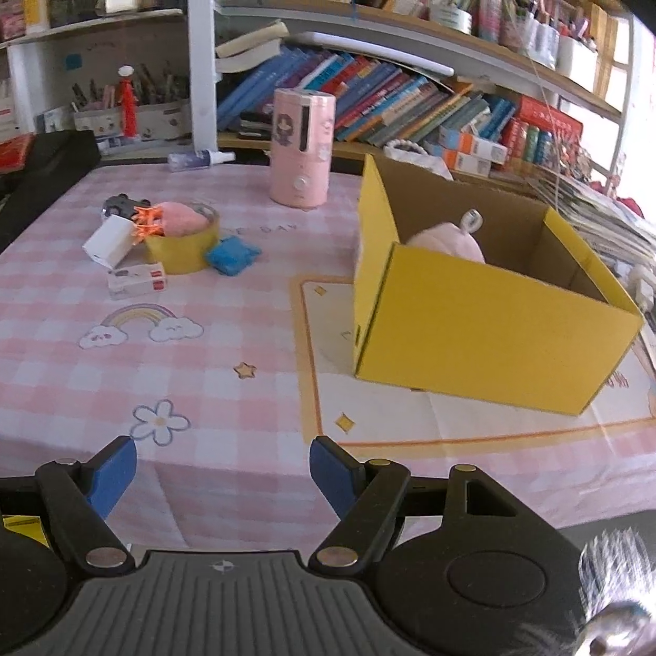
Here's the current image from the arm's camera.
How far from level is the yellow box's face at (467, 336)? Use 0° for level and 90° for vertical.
89 degrees
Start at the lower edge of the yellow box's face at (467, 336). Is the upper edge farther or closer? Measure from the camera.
closer
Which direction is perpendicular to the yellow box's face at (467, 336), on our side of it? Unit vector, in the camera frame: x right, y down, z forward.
(-0.06, 0.64, -0.76)
